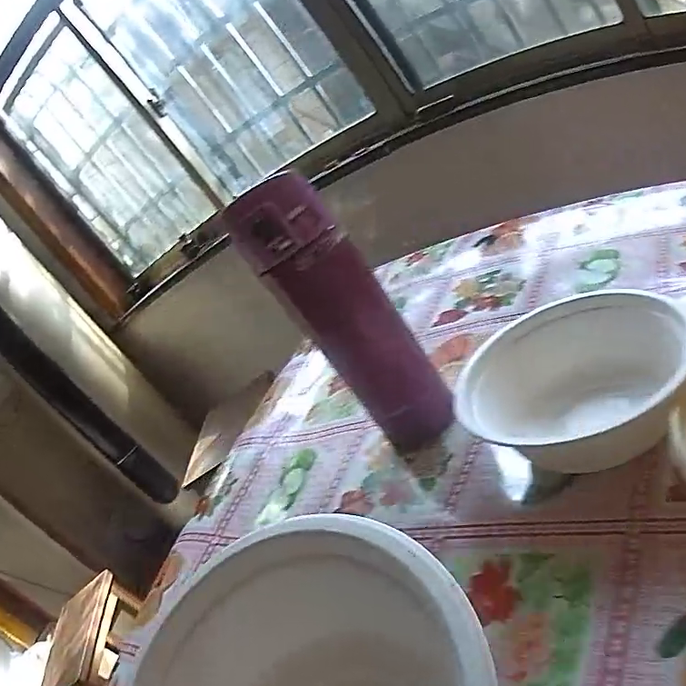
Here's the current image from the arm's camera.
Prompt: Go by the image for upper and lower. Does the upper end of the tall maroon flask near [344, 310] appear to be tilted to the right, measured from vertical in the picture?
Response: No

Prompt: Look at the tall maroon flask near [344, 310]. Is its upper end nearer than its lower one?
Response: Yes

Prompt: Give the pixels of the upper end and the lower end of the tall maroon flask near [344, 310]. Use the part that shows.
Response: [253, 186] and [434, 438]

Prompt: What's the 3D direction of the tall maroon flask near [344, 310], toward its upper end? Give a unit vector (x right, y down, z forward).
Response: x=-0.55, y=-0.75, z=-0.37

